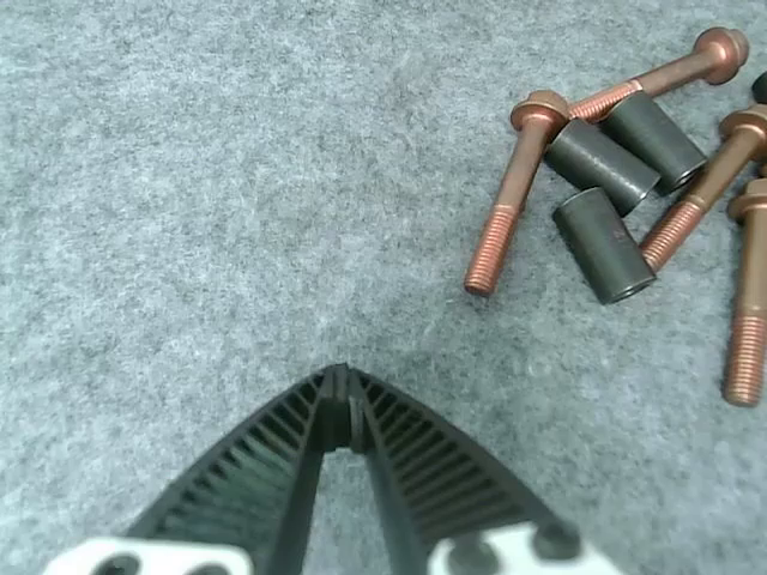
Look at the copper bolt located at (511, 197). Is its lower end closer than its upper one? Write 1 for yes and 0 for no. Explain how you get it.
Ends: lower (474, 294); upper (550, 91)
Axis, upper to lower (right, down, forward): [-0.38, 0.87, -0.31]
Result: 1
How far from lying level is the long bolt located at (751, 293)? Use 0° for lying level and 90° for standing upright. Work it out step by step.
Ends: lower (745, 406); upper (756, 179)
Axis, upper to lower (right, down, forward): [-0.25, 0.92, -0.31]
Up: [0.05, -0.35, -0.94]
Result: 3 degrees
